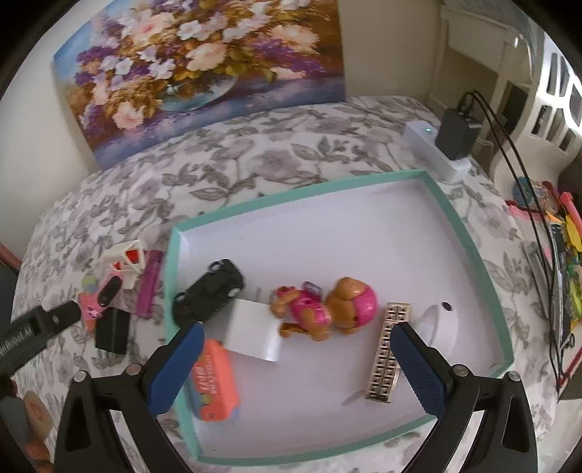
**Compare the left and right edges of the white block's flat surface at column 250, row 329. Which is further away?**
Left

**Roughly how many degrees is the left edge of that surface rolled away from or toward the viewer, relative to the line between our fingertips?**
Away by 5 deg

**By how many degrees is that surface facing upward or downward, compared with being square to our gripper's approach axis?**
Up by 41 deg

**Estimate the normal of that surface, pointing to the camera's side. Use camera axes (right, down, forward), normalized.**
(-0.09, -0.51, -0.85)

